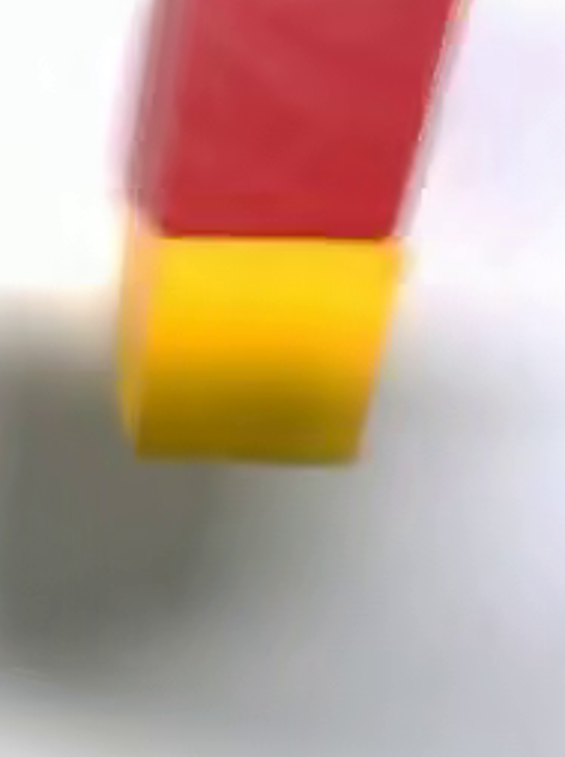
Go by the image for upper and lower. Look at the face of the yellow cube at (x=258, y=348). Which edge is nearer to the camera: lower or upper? the upper edge
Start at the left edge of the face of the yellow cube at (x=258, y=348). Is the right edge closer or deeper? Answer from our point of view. deeper
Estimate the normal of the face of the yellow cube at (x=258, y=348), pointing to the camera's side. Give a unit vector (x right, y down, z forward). x=0.21, y=0.32, z=-0.92
